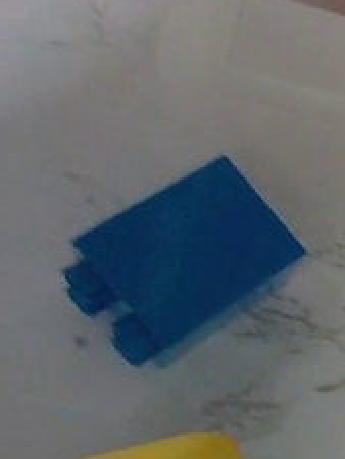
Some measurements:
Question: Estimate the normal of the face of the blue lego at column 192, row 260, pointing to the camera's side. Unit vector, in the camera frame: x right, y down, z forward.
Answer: (0.05, -0.28, -0.96)

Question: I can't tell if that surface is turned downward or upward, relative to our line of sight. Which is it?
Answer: upward

